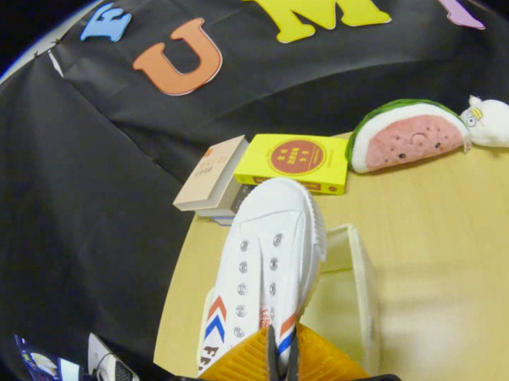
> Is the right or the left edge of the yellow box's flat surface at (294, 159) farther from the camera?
left
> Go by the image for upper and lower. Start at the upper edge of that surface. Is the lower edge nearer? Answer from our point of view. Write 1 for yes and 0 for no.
1
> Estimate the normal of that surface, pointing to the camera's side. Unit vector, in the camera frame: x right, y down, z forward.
[-0.26, -0.58, -0.77]
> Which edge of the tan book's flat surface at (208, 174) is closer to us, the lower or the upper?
lower
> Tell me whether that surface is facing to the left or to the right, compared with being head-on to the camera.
left
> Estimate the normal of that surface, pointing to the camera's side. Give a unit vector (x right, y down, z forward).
[-0.54, -0.61, -0.58]
